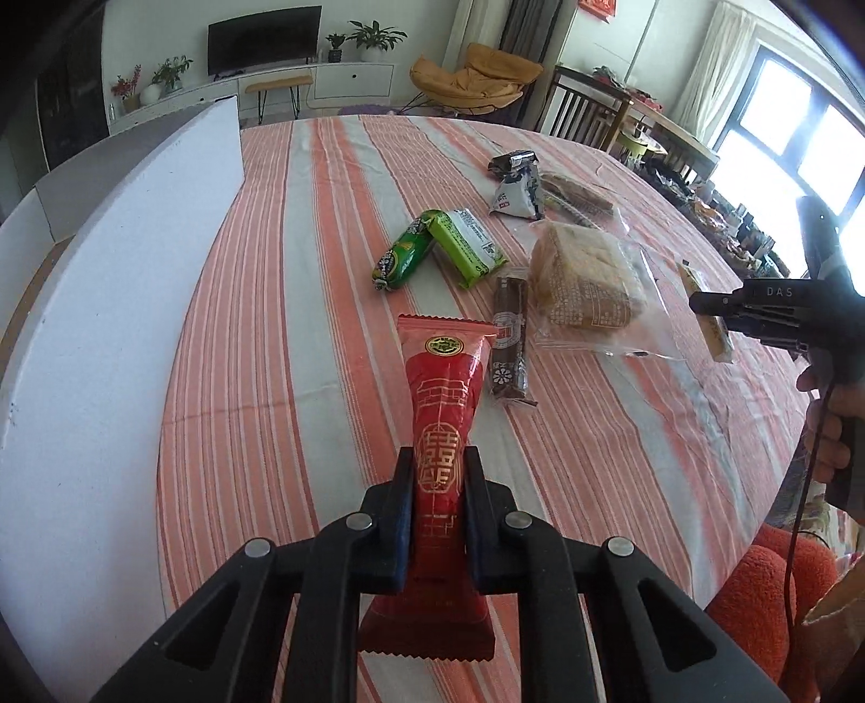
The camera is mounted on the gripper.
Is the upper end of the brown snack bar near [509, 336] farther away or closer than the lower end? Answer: farther away
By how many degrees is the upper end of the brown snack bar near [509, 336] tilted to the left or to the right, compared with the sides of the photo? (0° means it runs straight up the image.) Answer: to the right by 1°
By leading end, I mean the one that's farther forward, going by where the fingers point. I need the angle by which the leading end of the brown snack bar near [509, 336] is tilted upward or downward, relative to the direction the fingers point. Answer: upward by 38°
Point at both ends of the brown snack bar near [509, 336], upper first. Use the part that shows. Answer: [509, 269] and [507, 403]
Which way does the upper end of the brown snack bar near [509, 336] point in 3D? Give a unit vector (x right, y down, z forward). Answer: (0.16, -0.76, 0.63)
